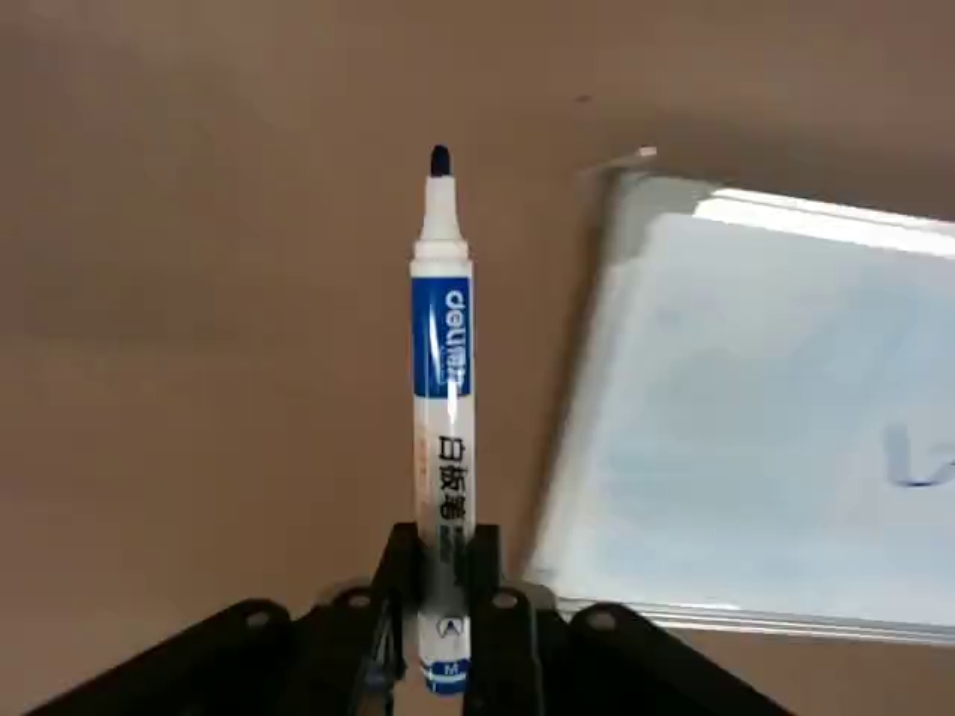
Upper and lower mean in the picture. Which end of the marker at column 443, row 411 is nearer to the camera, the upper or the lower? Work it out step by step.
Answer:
Ends: upper column 441, row 145; lower column 446, row 694
Axis, lower to upper (right, down, forward): (0.00, -0.99, -0.10)
Result: Upper
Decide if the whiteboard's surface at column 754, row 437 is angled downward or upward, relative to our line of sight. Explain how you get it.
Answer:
Normal (right, down, forward): (0.06, 0.41, -0.91)
Result: Down
